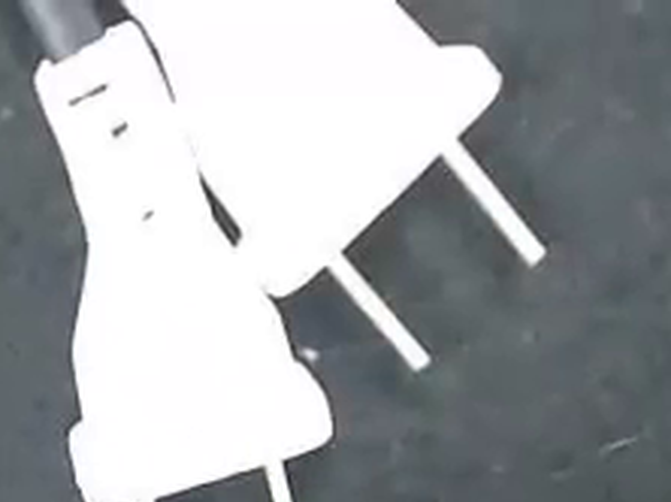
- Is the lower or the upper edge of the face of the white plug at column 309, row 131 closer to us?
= Upper
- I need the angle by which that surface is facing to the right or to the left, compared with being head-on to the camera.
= 2° right
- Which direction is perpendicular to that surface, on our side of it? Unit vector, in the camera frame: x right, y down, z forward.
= (0.05, 0.25, -0.97)
